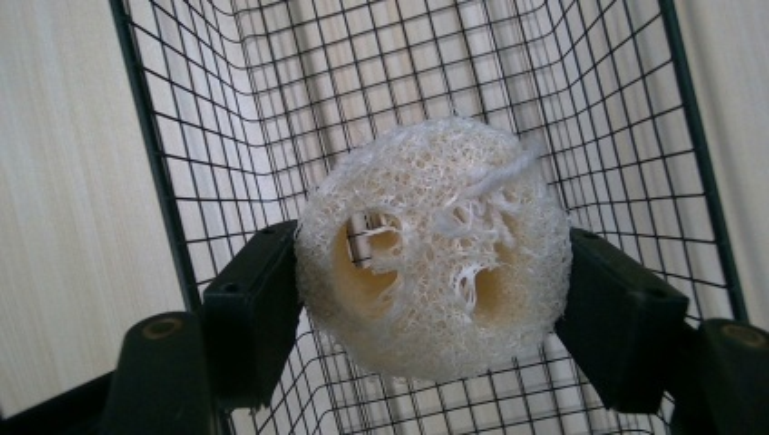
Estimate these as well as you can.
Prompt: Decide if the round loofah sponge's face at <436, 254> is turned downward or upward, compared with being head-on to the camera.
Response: down

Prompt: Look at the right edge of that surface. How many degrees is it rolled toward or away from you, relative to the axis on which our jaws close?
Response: 2° toward

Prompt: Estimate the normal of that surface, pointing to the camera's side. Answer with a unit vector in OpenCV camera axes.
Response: [-0.03, 0.23, -0.97]

